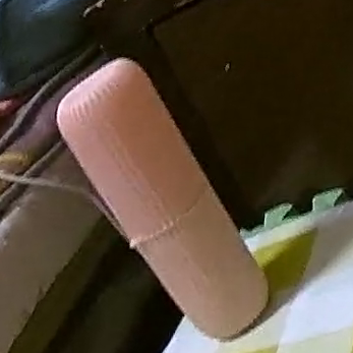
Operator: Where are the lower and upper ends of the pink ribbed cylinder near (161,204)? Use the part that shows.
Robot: (242,331) and (88,76)
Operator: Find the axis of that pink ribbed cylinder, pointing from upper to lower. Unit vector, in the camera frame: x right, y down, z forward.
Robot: (0.50, 0.81, 0.31)
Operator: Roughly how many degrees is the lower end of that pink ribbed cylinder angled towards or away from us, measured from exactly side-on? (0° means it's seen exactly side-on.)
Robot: 20 deg away from us
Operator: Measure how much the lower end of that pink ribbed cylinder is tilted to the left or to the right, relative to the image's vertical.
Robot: 31 deg to the right
